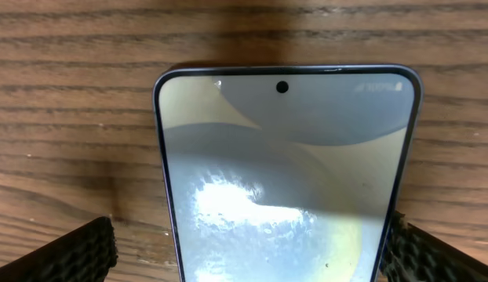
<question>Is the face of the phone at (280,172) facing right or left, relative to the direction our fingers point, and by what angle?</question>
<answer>left by 5 degrees</answer>
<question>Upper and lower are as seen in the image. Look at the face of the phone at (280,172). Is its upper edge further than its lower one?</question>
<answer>no</answer>
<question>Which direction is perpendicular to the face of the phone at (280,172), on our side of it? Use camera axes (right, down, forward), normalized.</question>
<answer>x=-0.07, y=0.34, z=-0.94</answer>
